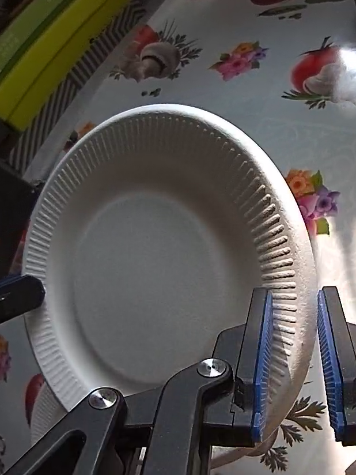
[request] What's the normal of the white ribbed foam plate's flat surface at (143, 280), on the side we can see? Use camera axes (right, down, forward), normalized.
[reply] [-0.54, -0.10, -0.84]
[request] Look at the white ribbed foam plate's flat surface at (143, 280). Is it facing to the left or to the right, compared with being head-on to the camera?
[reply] Left.
